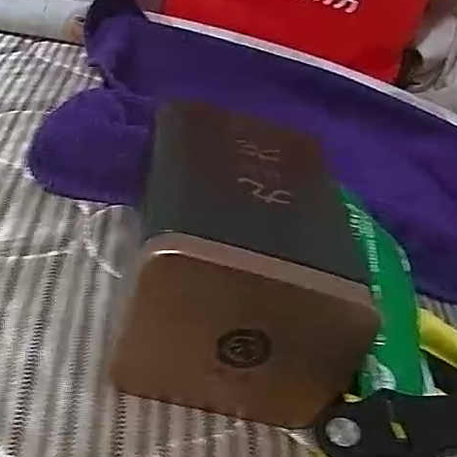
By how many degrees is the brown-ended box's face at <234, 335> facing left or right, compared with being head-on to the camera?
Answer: right by 4°
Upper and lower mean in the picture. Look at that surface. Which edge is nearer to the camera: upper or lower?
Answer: upper
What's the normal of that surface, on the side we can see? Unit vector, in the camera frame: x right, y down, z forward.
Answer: x=0.05, y=0.53, z=-0.85
